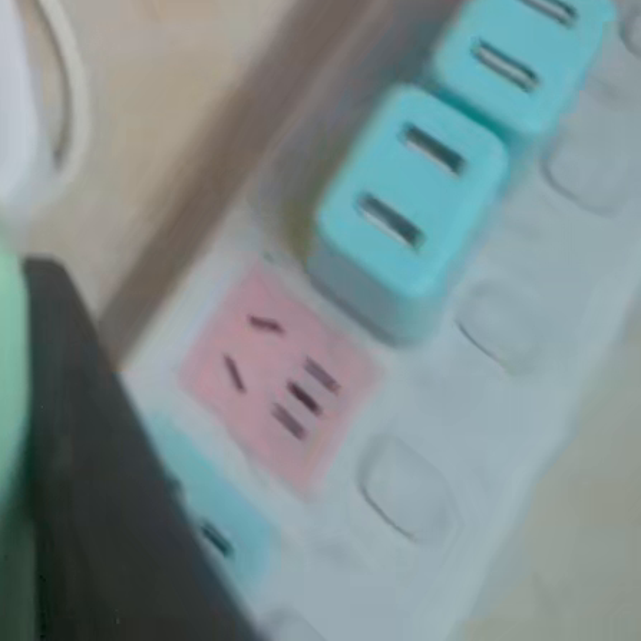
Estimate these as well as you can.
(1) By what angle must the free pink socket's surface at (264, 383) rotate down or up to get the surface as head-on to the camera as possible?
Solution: turn it down by 11 degrees
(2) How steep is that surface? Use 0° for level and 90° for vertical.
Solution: 1 degree
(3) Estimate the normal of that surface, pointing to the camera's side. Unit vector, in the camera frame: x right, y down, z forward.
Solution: (0.03, -0.23, -0.97)
